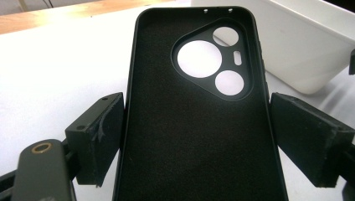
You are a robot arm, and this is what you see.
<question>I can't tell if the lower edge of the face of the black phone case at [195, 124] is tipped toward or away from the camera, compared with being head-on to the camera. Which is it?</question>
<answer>toward the camera</answer>
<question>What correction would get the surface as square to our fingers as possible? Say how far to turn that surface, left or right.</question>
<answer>turn it 2 deg right</answer>
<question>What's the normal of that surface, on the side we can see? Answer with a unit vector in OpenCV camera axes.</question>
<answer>(-0.02, -0.36, -0.93)</answer>
